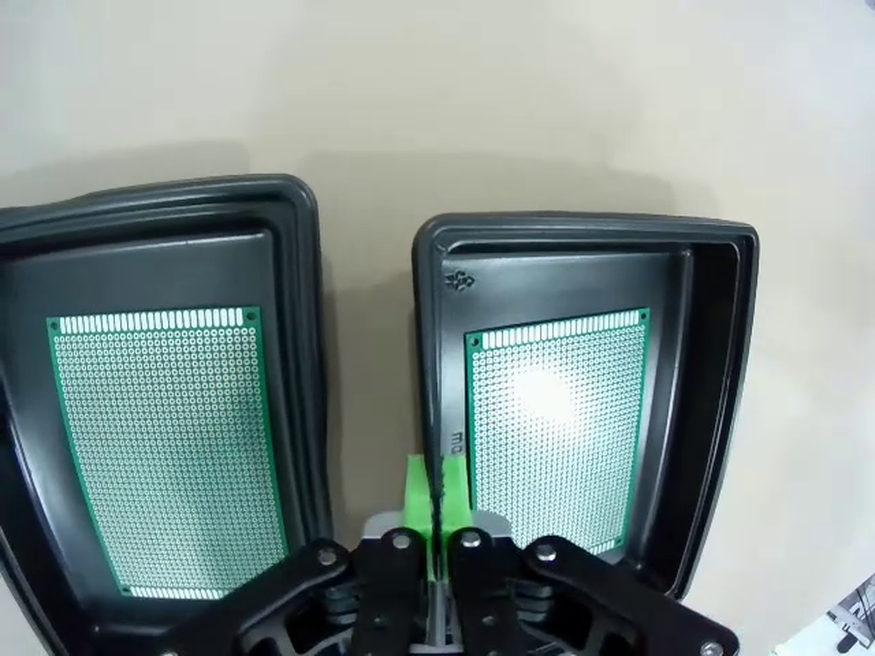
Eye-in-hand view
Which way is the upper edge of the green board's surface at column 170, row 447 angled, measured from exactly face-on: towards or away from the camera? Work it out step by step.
Normal (right, down, forward): x=0.24, y=0.22, z=-0.94
Result: Towards
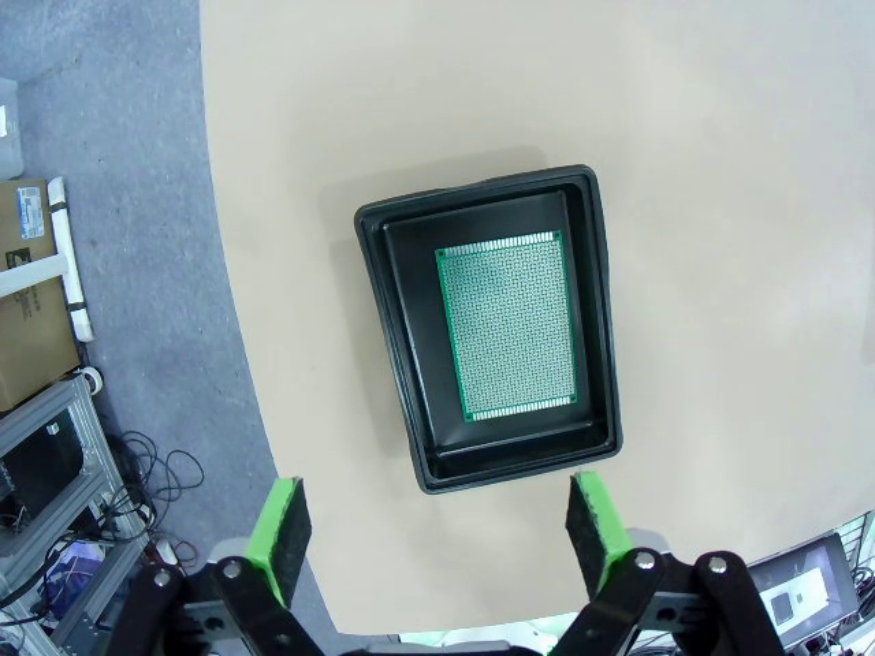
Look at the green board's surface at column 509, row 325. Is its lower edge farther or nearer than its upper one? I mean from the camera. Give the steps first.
Normal (right, down, forward): x=0.01, y=0.30, z=-0.95
Result: Farther
